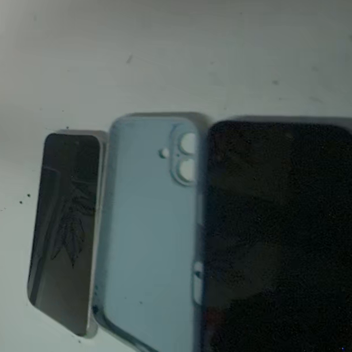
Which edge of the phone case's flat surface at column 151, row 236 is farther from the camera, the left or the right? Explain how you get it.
Normal (right, down, forward): x=-0.62, y=-0.22, z=-0.75
Result: left
